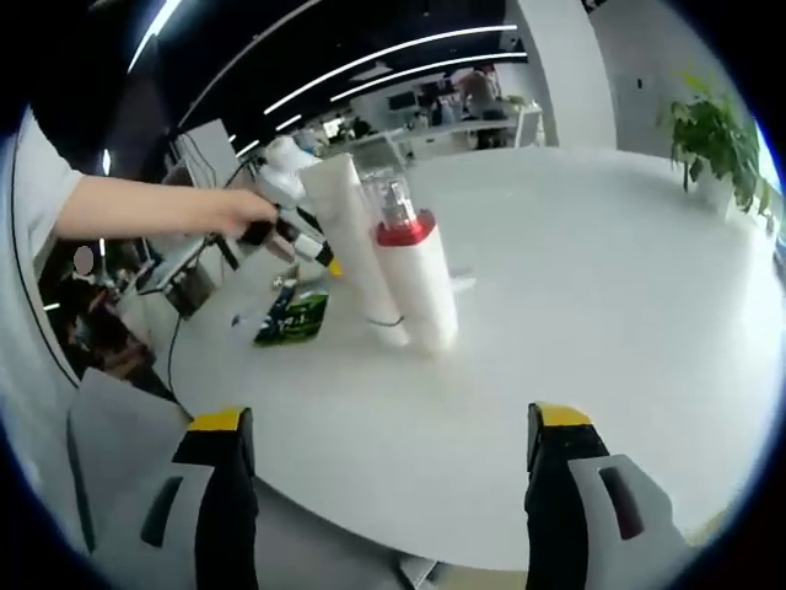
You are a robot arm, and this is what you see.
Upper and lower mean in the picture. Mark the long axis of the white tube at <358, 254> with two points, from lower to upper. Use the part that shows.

<394, 348> and <323, 160>

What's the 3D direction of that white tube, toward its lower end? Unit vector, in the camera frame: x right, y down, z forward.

x=0.27, y=0.79, z=0.55

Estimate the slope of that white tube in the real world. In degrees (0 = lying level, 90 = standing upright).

87°

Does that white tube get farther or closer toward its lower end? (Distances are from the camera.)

Farther

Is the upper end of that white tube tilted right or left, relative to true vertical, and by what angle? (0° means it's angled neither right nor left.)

2° right

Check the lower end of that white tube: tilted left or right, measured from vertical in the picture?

Right

